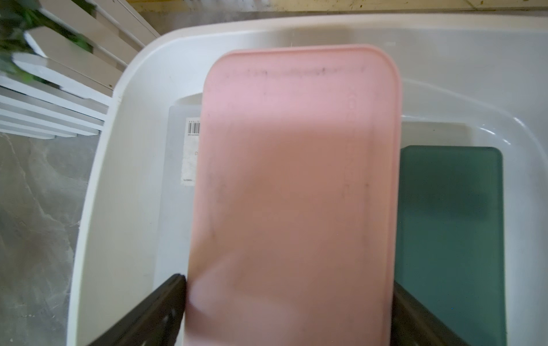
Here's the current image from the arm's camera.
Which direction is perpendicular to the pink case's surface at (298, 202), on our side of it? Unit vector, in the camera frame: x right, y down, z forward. (-0.17, -0.02, -0.98)
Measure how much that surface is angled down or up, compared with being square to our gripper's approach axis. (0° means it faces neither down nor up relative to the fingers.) 27 degrees up
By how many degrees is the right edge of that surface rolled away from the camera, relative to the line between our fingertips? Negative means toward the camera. -9
